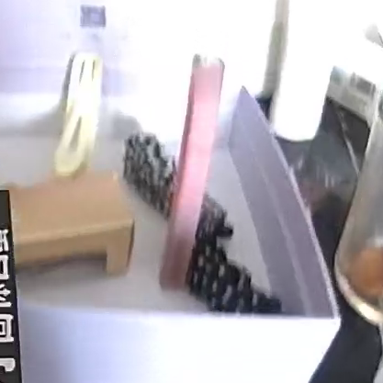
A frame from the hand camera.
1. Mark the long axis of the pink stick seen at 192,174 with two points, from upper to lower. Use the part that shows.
210,59 and 169,289
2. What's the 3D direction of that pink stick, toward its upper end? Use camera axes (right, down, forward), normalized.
[0.16, -0.80, -0.58]
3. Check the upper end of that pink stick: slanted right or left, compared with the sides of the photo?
Right
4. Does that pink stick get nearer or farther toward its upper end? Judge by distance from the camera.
Nearer
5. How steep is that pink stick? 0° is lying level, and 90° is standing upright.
90°
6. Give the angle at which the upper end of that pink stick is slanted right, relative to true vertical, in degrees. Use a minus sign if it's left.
0
